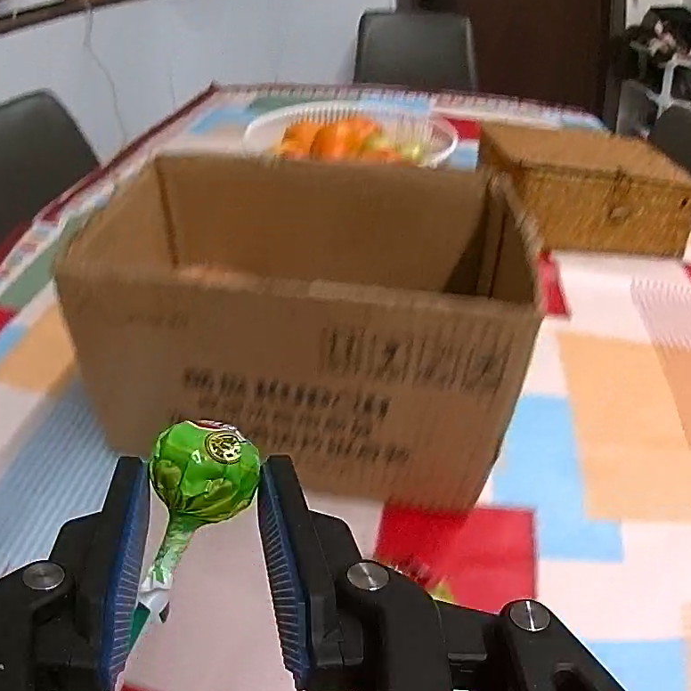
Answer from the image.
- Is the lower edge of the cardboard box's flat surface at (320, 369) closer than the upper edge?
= Nope
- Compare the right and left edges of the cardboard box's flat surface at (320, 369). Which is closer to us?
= The right edge
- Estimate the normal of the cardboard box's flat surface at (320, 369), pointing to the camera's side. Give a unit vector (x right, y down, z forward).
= [-0.14, 0.65, -0.75]
